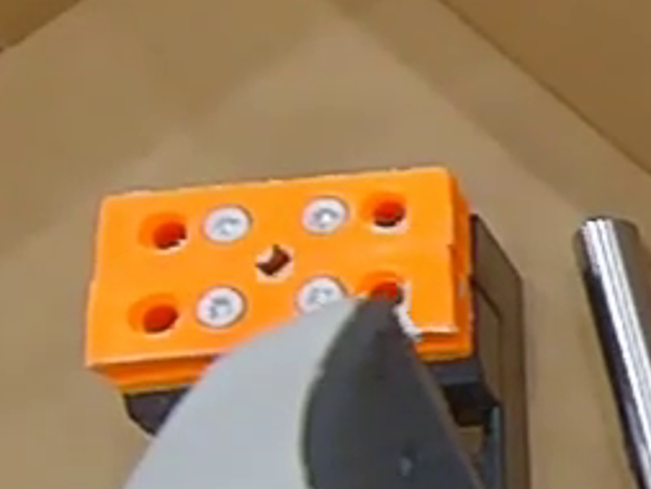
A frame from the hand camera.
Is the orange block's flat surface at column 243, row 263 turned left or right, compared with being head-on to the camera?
Left.
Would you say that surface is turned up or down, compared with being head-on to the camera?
Up.
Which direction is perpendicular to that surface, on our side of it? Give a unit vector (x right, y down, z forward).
(-0.30, -0.46, -0.84)
